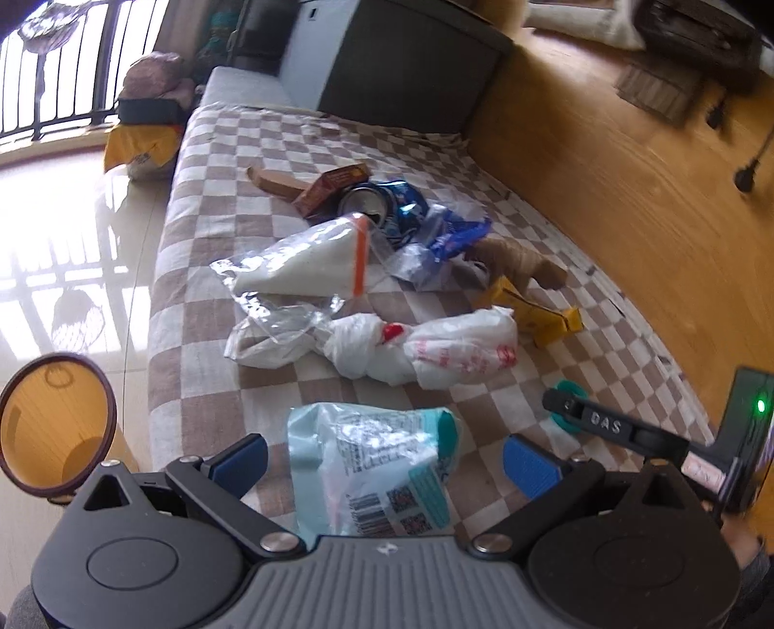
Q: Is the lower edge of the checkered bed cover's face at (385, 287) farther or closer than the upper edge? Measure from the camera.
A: closer
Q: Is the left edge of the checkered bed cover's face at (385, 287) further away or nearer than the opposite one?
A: nearer
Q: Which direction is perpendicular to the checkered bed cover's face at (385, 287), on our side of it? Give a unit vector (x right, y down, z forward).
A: x=0.34, y=-0.69, z=-0.63
